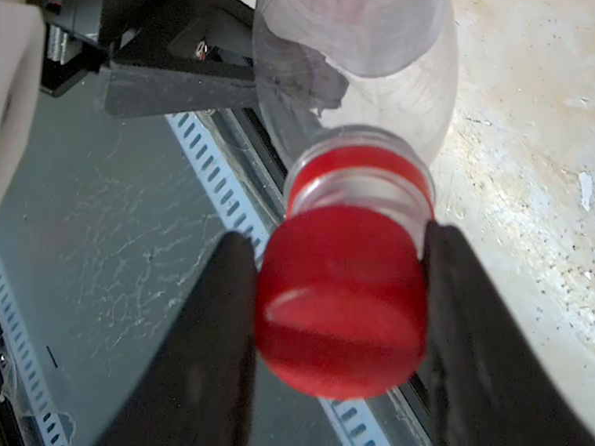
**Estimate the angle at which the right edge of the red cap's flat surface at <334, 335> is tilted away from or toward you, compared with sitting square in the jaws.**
away from me by 1°

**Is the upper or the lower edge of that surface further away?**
the lower edge

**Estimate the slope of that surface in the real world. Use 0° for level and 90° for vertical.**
37°

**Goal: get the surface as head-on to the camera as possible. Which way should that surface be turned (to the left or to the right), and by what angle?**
0°

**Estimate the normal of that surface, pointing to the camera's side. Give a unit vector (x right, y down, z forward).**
(-0.05, 0.70, -0.71)

